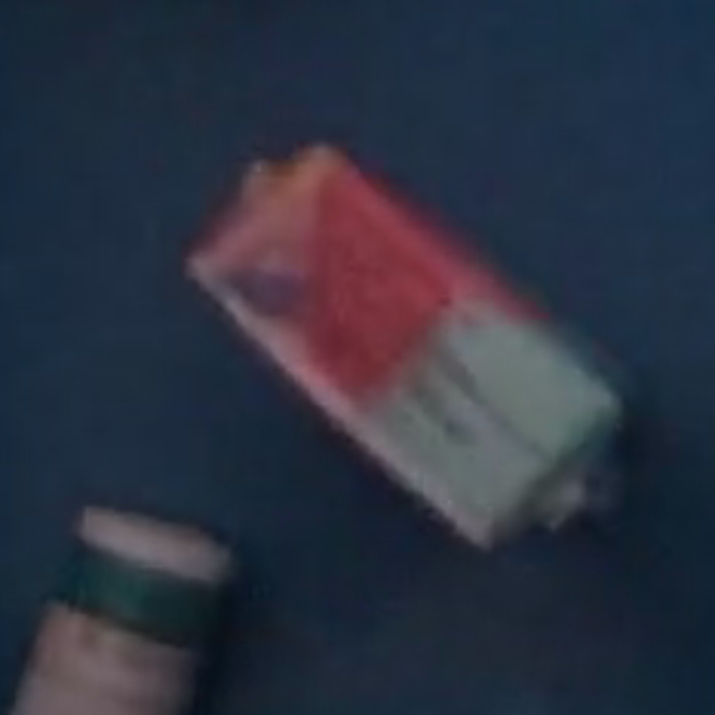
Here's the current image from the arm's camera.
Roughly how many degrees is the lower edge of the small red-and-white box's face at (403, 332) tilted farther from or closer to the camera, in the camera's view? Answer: 8 degrees closer
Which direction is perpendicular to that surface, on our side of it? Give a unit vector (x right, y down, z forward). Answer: x=-0.13, y=-0.13, z=-0.98
